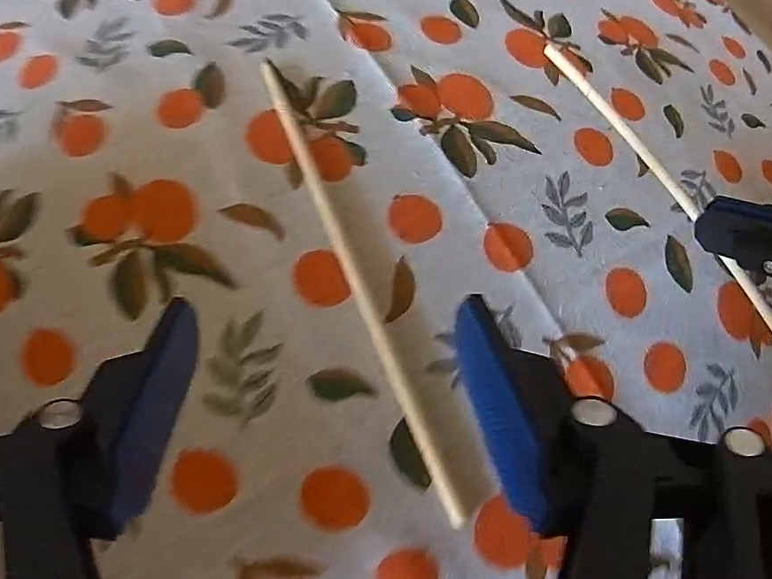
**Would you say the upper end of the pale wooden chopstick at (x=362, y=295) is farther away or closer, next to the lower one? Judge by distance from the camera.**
farther away

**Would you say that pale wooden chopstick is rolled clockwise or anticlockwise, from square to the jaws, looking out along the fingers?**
anticlockwise

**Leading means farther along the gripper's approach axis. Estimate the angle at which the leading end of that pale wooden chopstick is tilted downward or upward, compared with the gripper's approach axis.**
upward by 43 deg

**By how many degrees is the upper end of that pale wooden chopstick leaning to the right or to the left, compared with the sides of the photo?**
to the left by 23 deg

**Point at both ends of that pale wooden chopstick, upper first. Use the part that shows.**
(x=263, y=62) and (x=463, y=525)

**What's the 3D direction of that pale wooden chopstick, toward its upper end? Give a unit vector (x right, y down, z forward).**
[-0.40, -0.88, 0.26]

